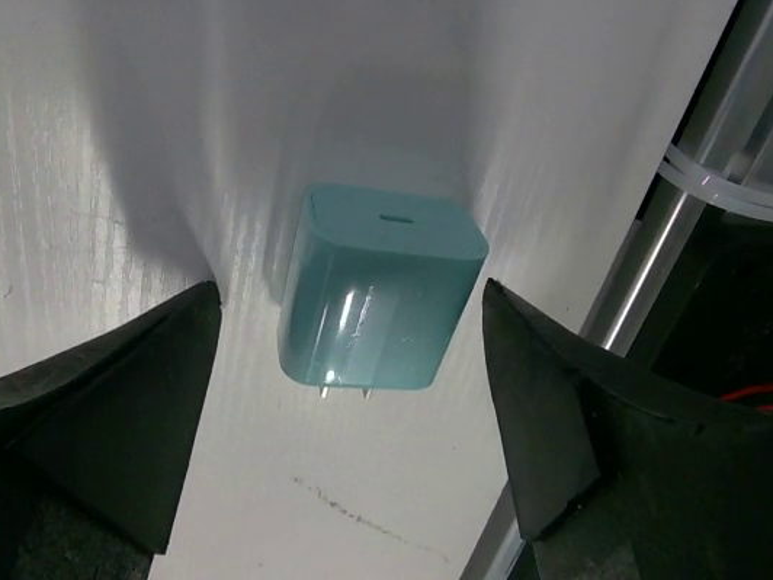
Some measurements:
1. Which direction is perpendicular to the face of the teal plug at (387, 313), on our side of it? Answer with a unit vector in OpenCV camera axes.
(0.19, 0.58, -0.79)
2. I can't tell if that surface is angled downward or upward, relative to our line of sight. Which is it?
Downward
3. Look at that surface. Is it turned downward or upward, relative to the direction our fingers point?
Upward
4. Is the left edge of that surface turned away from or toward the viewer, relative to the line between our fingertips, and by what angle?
Toward the viewer by 10°
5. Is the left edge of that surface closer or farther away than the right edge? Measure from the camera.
Closer
